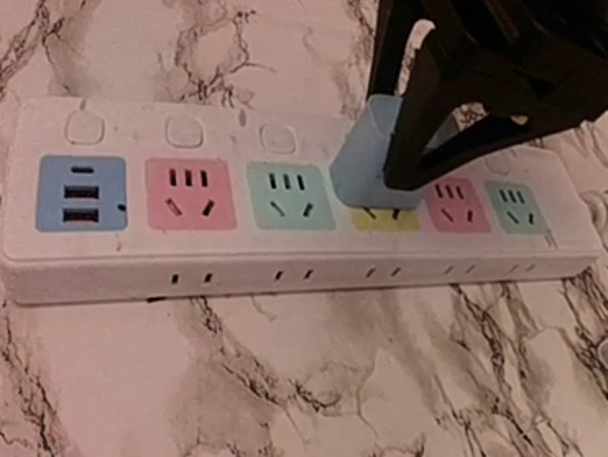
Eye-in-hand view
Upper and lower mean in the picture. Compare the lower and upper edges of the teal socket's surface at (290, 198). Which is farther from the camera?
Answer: Upper.
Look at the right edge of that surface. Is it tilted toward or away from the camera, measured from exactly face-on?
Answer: Away.
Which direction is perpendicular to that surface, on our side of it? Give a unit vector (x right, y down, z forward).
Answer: (0.33, -0.56, -0.76)
